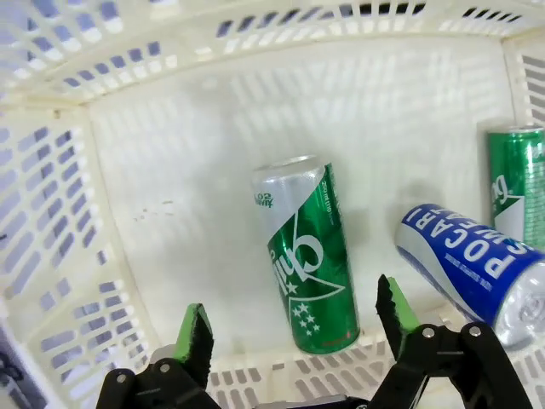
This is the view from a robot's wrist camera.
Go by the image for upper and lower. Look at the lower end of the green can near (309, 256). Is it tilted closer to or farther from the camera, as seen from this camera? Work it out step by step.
Ends: lower (330, 353); upper (287, 160)
Axis, upper to lower (right, down, forward): [0.24, 0.95, 0.19]
Result: farther
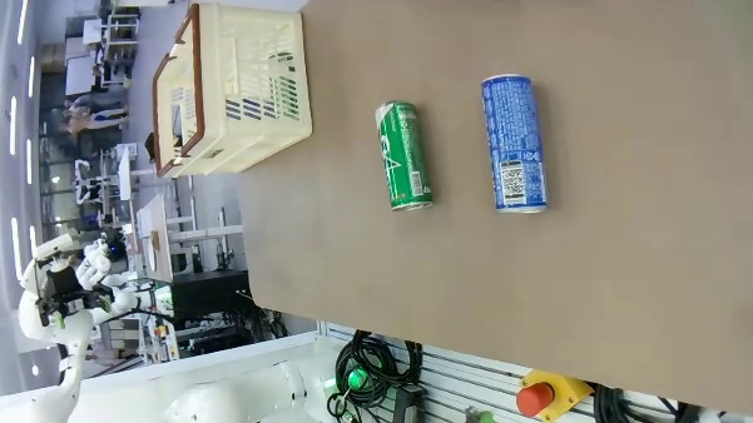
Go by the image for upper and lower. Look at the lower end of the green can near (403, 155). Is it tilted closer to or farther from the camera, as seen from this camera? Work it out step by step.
Ends: lower (411, 209); upper (395, 101)
Axis, upper to lower (right, down, forward): [0.14, 0.99, -0.08]
Result: closer
